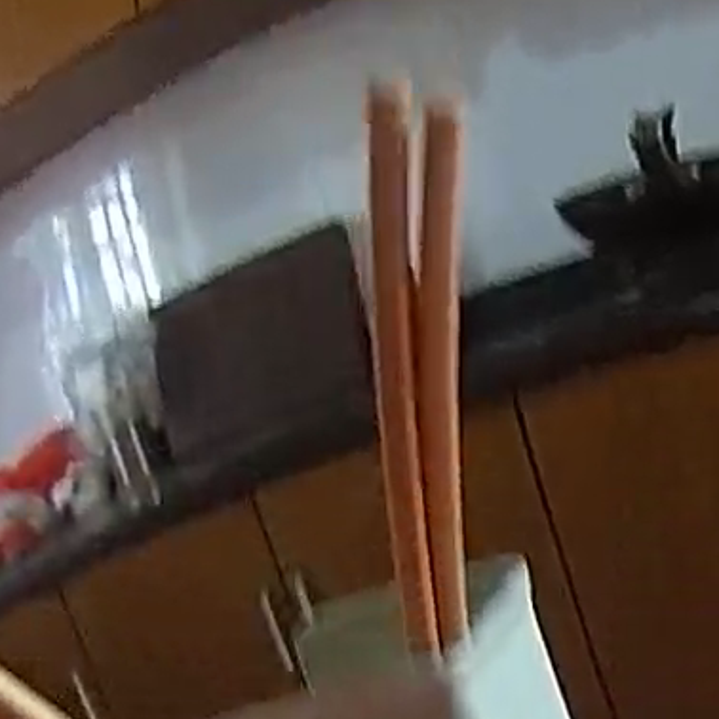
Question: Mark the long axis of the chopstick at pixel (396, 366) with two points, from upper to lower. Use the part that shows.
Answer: (395, 80) and (422, 653)

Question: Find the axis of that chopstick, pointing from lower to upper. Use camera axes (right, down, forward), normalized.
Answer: x=-0.11, y=-0.89, z=-0.45

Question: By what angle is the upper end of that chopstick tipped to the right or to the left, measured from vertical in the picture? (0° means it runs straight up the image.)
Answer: 3° to the left.

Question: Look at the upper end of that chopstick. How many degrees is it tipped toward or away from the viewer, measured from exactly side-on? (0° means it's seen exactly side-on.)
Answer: 29° toward the viewer.

